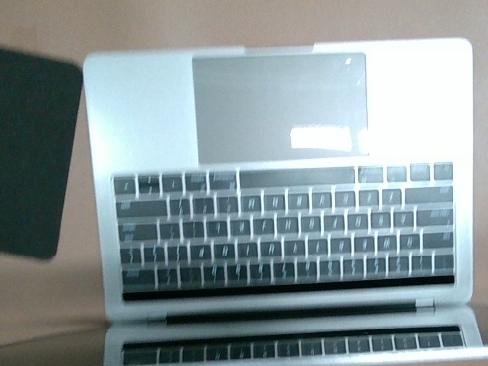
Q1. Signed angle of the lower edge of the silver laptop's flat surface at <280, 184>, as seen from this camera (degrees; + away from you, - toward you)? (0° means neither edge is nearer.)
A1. -2

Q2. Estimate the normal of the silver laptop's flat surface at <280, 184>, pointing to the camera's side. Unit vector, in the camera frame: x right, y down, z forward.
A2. (-0.07, -0.05, -1.00)

